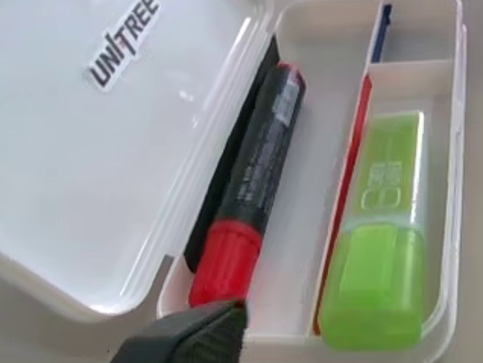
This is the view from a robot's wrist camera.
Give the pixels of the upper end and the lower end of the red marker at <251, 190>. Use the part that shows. <291, 65> and <213, 312>
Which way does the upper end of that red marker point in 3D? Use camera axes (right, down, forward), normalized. x=0.25, y=-0.72, z=0.65
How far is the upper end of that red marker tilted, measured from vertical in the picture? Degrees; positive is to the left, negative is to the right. -18
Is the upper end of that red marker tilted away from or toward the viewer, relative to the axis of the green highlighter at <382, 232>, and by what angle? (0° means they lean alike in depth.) Toward the viewer by 9°.
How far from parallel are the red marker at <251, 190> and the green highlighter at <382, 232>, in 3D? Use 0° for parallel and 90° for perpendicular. 10°.
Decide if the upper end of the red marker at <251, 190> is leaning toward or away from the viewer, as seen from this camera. Away from the viewer.
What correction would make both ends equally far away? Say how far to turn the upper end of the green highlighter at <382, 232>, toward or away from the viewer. Turn it toward the viewer by 52°.
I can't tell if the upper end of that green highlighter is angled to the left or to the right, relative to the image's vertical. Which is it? To the right.
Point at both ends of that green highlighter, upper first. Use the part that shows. <399, 108> and <365, 353>
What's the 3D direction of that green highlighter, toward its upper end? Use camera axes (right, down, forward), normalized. x=0.26, y=-0.59, z=0.76
